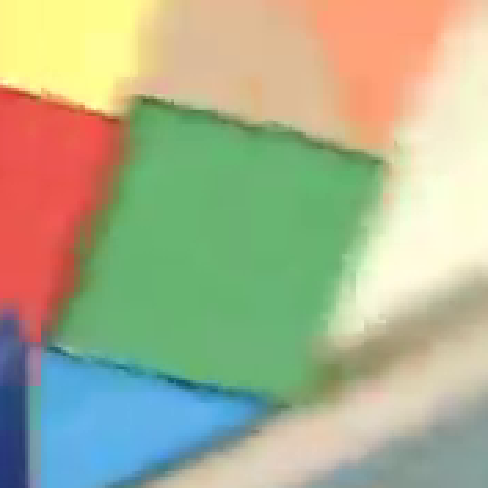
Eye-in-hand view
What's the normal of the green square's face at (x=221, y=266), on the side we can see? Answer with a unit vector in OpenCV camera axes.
x=0.33, y=0.19, z=-0.92
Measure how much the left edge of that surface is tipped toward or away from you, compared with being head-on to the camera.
toward me by 19°
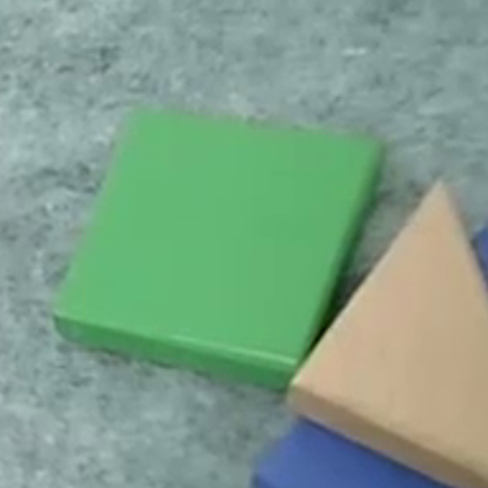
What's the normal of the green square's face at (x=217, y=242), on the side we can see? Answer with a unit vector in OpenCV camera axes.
x=0.02, y=-0.51, z=-0.86
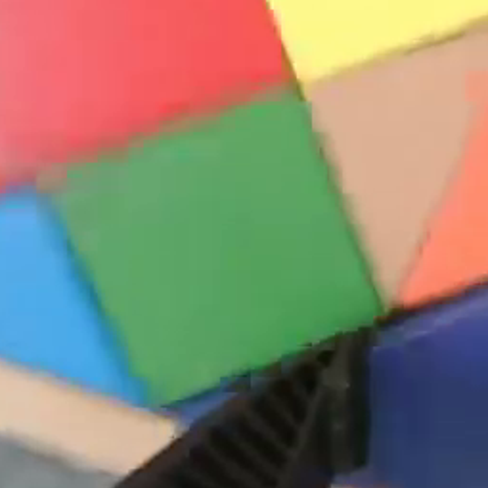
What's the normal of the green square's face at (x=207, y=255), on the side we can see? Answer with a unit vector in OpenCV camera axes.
x=-0.07, y=0.21, z=-0.98
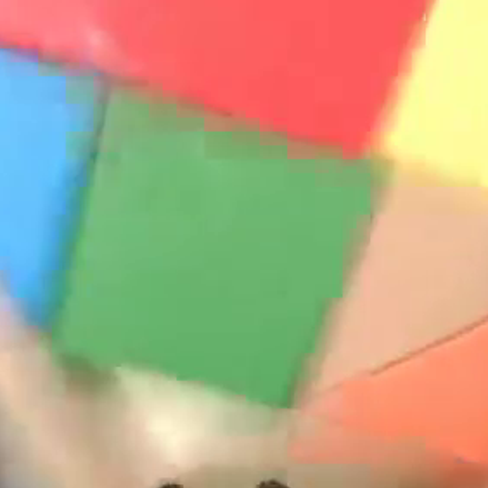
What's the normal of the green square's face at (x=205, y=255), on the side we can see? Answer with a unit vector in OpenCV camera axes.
x=0.00, y=0.31, z=-0.95
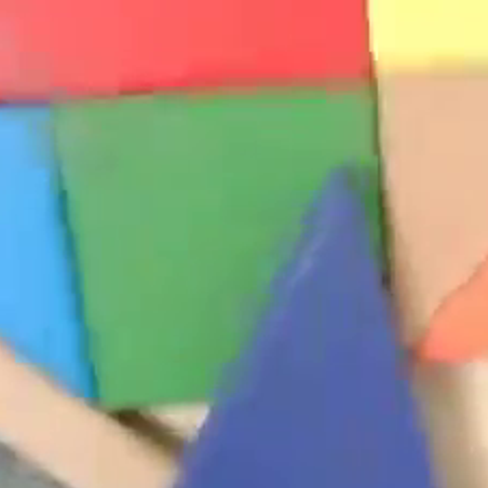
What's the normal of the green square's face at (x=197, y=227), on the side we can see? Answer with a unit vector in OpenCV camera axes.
x=0.00, y=0.10, z=-0.99
